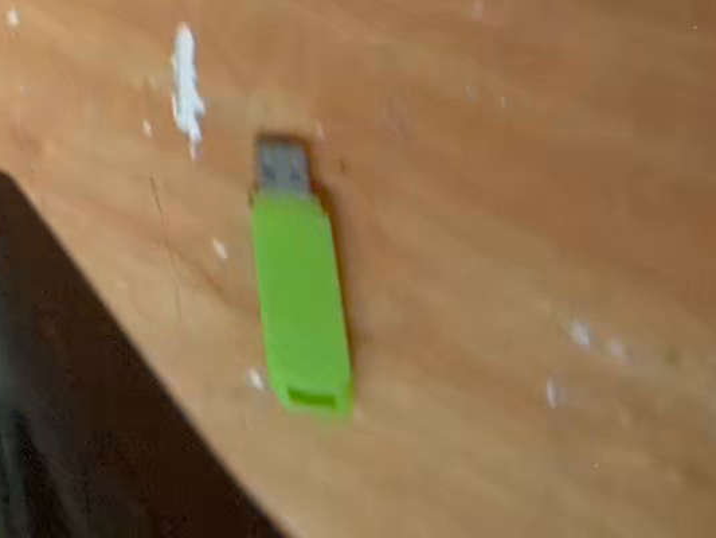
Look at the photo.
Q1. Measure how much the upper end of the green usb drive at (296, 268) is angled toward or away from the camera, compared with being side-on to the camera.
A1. 1° toward.

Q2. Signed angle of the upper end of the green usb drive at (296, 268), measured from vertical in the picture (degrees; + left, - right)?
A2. 7

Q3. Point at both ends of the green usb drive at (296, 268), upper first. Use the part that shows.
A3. (279, 138) and (315, 413)

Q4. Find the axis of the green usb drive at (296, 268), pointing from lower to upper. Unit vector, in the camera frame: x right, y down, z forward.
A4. (-0.02, -1.00, -0.02)

